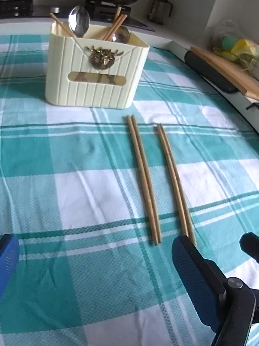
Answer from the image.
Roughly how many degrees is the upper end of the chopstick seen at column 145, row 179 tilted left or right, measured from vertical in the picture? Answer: 12° left
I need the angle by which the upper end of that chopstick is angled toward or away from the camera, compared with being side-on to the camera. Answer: 41° away
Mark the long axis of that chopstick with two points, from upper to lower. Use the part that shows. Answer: column 130, row 115 and column 157, row 244
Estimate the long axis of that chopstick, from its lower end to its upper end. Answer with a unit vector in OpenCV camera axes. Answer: [-0.13, -0.76, 0.63]
